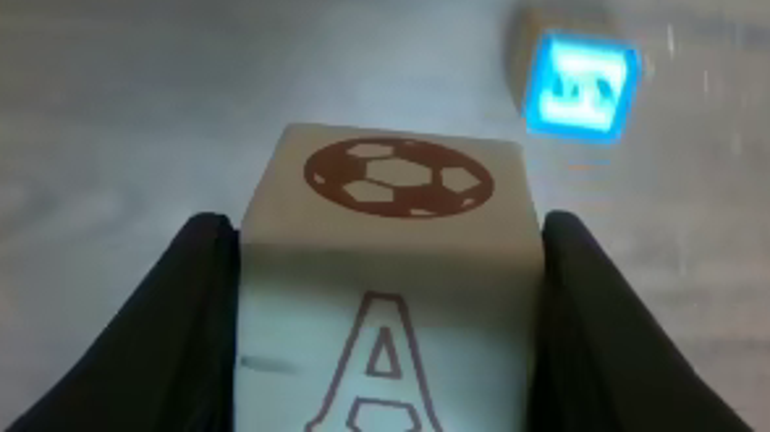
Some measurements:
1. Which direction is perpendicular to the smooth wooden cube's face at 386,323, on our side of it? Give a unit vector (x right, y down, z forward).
[-0.01, 0.37, -0.93]
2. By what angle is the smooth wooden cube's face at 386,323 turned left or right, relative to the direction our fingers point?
Left by 2°
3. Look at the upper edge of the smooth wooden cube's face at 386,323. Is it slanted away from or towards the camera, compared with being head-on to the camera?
Towards
